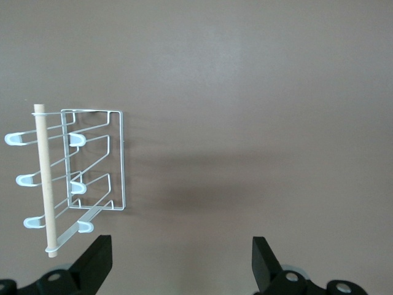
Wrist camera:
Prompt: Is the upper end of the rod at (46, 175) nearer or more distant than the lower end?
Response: Nearer.

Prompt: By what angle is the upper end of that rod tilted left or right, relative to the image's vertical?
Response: Left by 6°.

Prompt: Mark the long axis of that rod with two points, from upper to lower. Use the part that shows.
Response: (38, 104) and (53, 248)

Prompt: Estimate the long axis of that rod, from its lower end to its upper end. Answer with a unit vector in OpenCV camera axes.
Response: [0.05, -0.98, -0.21]

